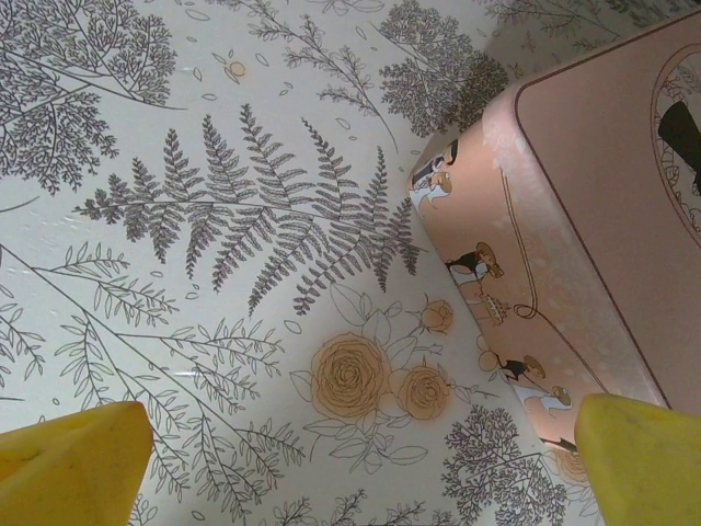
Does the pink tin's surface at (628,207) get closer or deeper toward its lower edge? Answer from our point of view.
Closer.
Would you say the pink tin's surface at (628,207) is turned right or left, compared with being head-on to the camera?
Right.
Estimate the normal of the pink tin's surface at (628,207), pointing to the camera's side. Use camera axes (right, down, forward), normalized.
x=0.34, y=-0.18, z=-0.92
